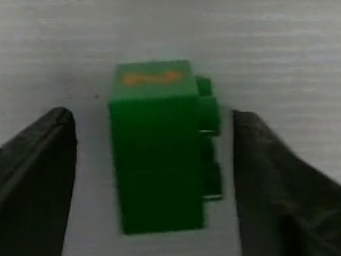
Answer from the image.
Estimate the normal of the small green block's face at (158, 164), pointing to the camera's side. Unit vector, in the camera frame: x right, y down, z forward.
[-0.01, 0.35, -0.94]

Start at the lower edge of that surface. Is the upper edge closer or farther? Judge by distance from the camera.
closer

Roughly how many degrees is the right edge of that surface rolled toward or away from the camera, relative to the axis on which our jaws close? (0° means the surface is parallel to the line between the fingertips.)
1 degree away

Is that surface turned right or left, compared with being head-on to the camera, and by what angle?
2 degrees left

